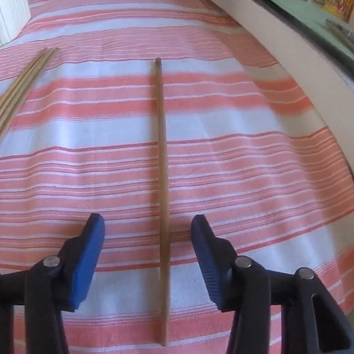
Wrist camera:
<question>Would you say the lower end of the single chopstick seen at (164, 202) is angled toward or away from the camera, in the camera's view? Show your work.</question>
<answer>Ends: lower (164, 345); upper (158, 58)
Axis, upper to lower (right, down, forward): x=0.06, y=0.88, z=-0.47
Result: Toward.</answer>
